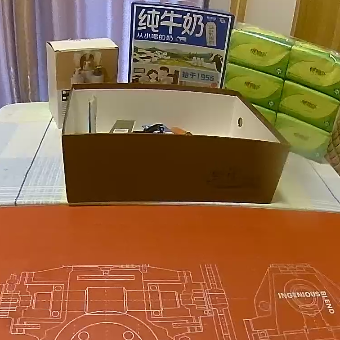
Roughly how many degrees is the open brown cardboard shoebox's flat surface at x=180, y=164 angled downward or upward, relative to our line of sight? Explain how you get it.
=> Normal (right, down, forward): (0.17, 0.55, -0.82)
Result: 33 degrees down.
